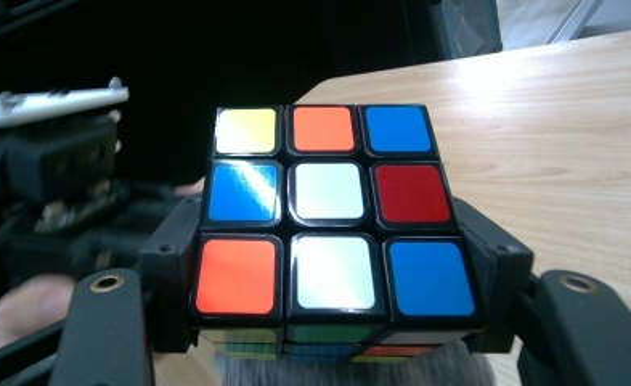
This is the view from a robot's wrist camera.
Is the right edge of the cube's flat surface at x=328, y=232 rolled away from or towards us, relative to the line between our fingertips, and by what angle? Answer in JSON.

{"direction": "towards", "degrees": 1}

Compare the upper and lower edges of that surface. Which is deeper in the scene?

Upper

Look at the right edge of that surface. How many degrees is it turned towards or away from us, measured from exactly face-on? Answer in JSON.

{"direction": "away", "degrees": 6}

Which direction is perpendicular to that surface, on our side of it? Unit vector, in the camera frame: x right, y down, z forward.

[0.06, -0.53, -0.85]

